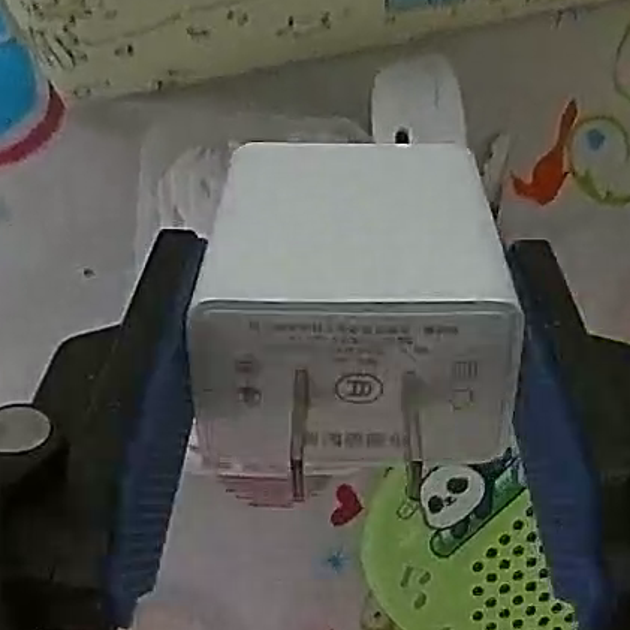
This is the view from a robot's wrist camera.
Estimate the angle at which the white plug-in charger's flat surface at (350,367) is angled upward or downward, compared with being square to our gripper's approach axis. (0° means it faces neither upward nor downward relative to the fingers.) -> 1° downward
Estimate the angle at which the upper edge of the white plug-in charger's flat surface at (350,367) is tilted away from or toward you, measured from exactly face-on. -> 38° toward me
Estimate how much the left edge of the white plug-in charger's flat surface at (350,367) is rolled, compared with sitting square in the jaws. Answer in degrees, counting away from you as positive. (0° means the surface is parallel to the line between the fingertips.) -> 2
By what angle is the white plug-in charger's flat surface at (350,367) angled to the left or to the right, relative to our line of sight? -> 1° to the left
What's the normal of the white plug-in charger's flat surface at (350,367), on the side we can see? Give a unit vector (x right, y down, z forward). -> x=-0.05, y=0.57, z=-0.82
